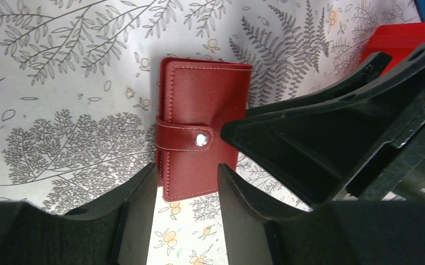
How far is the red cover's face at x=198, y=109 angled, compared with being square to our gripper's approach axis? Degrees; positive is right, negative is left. 28
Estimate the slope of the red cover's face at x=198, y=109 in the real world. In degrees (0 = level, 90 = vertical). 2°
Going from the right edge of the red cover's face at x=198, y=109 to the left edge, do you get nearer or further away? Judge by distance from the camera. nearer
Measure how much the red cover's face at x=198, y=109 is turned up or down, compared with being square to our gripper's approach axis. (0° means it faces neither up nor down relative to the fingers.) 29° up
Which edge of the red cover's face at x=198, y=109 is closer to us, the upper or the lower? upper
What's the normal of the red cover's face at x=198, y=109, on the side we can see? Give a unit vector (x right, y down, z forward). x=0.49, y=0.32, z=-0.81
